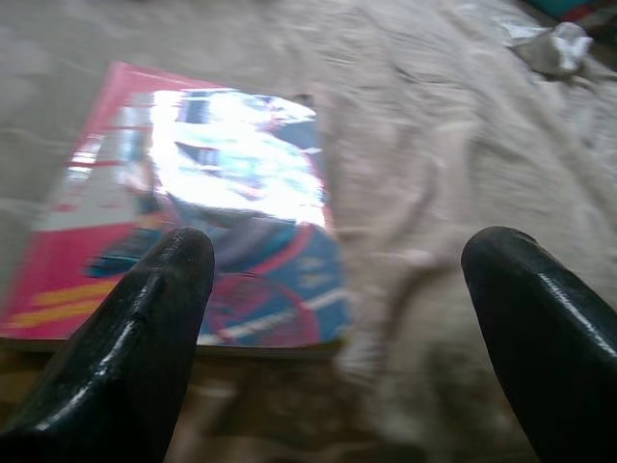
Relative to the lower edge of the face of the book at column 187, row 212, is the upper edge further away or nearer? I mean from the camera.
further away
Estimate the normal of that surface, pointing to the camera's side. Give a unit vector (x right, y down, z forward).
[0.25, -0.63, -0.74]
